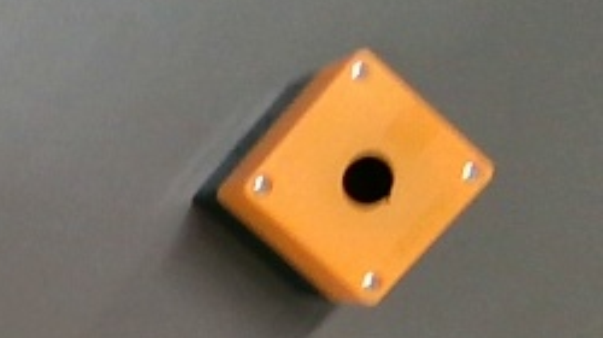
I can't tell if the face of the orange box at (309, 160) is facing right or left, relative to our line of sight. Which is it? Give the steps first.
Normal (right, down, forward): [0.41, -0.08, -0.91]
Result: right
